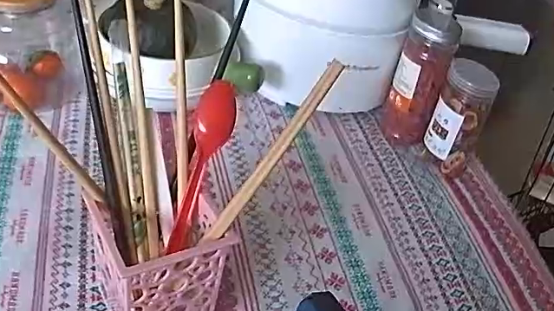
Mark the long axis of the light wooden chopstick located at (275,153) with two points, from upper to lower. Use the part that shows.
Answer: (339,62) and (208,242)
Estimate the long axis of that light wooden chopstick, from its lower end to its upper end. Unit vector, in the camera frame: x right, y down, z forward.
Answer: (0.58, -0.78, -0.23)
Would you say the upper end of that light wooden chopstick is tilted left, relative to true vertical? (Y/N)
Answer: N
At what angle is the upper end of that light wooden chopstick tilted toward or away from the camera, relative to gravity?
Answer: 23 degrees away
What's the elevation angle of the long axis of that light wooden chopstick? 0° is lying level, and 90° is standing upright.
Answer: 59 degrees
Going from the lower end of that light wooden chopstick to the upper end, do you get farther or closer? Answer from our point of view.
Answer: closer
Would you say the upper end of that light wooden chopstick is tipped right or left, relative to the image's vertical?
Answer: right
